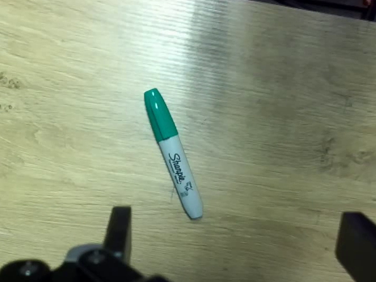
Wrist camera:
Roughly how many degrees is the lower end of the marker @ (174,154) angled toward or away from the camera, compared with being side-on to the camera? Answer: 4 deg away from the camera.
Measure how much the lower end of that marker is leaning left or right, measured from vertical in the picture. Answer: 21 deg right.
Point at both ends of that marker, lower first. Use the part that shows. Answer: (197,218) and (149,90)
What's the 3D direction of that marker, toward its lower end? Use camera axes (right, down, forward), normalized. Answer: x=0.35, y=0.94, z=0.05
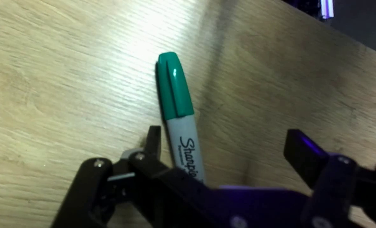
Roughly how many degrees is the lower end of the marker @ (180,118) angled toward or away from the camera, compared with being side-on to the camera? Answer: 2 deg toward the camera.
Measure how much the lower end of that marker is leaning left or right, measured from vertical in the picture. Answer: 14 deg right.
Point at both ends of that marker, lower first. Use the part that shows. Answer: (196,184) and (163,53)
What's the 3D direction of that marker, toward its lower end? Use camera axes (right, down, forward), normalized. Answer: x=0.24, y=0.97, z=-0.03
